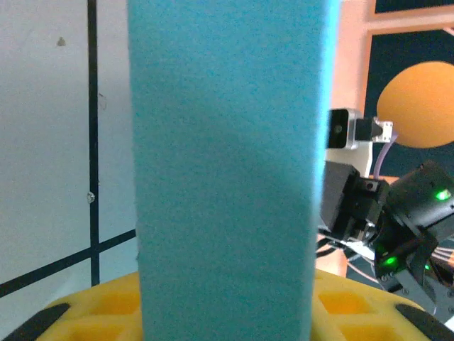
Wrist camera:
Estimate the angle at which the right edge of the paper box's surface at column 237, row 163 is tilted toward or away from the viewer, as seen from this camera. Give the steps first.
Normal (right, down, forward): [-0.09, 0.20, -0.98]
Result: toward the viewer by 3 deg
